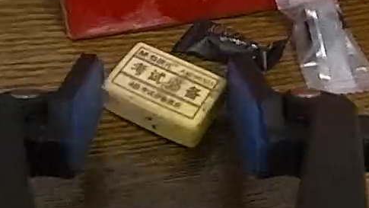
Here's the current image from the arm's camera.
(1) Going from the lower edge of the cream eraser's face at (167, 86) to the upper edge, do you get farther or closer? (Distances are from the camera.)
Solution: Farther
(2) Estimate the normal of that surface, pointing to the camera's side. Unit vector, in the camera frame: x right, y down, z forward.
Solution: x=0.00, y=-0.56, z=-0.83
